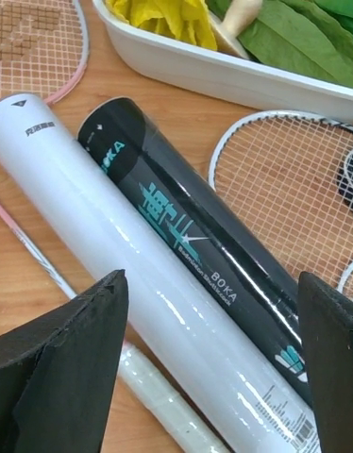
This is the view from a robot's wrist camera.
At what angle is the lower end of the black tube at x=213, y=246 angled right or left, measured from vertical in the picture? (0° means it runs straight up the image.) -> Right by 39 degrees
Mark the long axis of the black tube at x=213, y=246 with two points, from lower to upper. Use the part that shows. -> x=328, y=391 and x=101, y=105
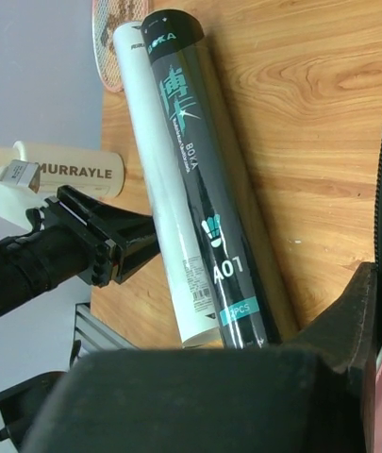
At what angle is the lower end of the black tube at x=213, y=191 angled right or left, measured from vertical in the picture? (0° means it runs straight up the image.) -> Right by 14 degrees
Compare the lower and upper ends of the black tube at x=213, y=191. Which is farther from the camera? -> The upper end
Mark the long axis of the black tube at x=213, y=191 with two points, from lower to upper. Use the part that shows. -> x=253, y=350 and x=169, y=10
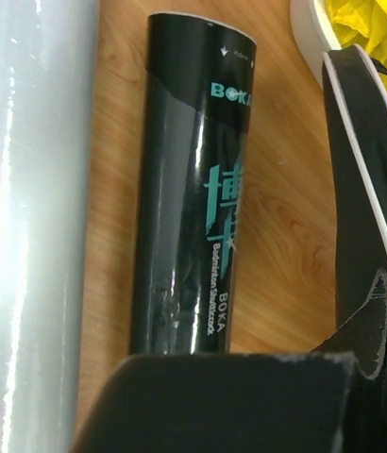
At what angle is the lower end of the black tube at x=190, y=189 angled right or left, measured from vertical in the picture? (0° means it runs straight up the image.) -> Left by 5 degrees
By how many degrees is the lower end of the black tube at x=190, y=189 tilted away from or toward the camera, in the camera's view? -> Away from the camera by 5 degrees
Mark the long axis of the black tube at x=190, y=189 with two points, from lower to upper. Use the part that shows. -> x=175, y=355 and x=207, y=19
